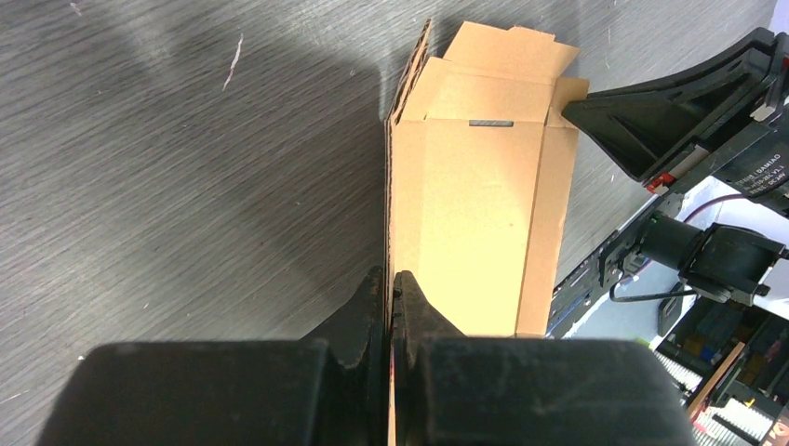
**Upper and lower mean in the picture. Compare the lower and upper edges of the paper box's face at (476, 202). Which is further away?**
Lower.

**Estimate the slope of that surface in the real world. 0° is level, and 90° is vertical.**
12 degrees.

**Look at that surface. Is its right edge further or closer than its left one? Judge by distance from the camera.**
Further.

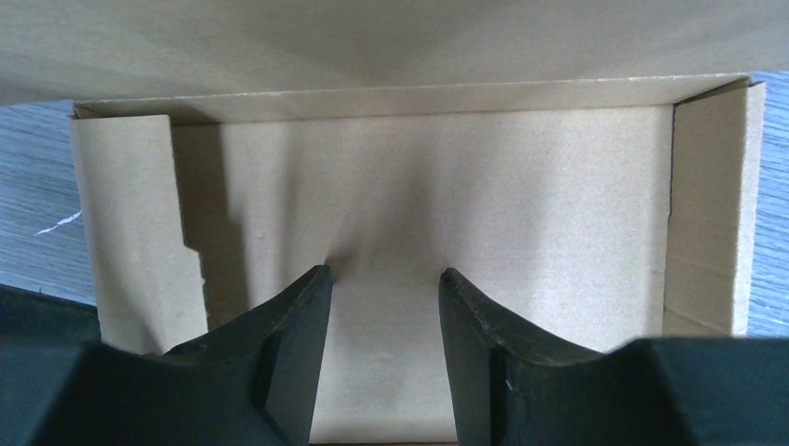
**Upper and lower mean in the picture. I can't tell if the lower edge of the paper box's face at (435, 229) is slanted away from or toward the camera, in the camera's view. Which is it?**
Away.

